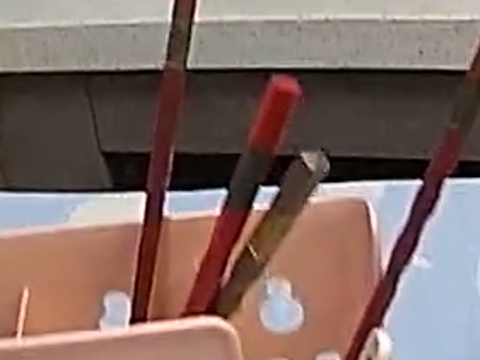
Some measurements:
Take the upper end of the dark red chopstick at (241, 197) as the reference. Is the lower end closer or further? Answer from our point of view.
further

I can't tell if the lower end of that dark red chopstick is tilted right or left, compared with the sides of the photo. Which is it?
left

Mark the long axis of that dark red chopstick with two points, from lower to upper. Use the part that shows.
(191, 318) and (290, 76)

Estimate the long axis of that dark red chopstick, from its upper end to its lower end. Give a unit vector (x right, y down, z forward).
x=-0.32, y=0.80, z=0.51

